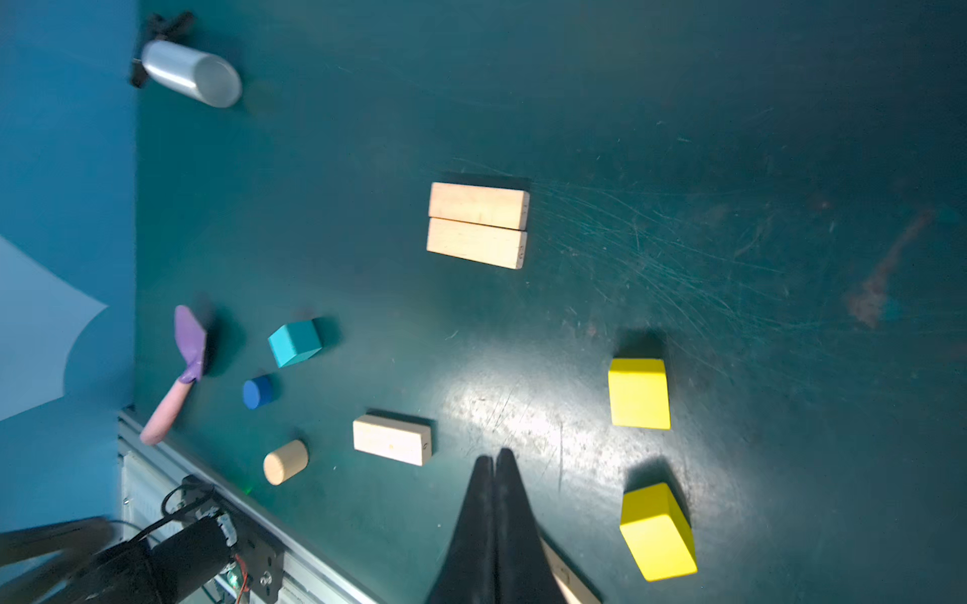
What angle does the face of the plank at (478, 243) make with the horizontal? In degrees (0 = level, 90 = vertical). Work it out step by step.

Normal (right, down, forward): [-0.43, 0.13, -0.90]
Up: [-0.43, 0.11, -0.89]
Result: 1 degree

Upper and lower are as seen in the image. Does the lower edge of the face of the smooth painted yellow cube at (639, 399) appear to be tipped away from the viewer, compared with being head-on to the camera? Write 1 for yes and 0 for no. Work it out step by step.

Normal (right, down, forward): [-0.43, 0.11, -0.90]
Result: 1

